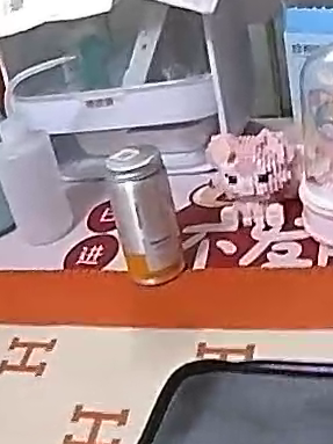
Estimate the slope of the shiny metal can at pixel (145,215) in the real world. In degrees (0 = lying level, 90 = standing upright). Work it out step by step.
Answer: Ends: upper (132,146); lower (160,284)
Axis, lower to upper (right, down, forward): (-0.18, -0.88, -0.43)
Up: (-0.22, -0.82, -0.52)
Result: 83 degrees
